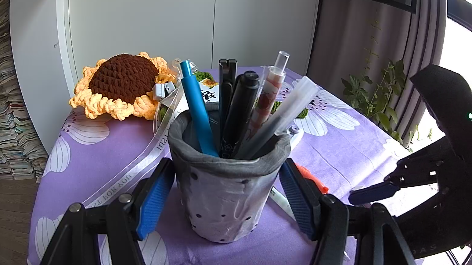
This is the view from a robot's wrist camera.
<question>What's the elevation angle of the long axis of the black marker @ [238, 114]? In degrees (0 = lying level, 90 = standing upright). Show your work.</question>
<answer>Ends: upper [251, 70]; lower [226, 158]
Axis, lower to upper (right, down, forward): x=0.21, y=-0.72, z=-0.66
Up: x=0.09, y=-0.79, z=-0.61
Result: 81 degrees</answer>
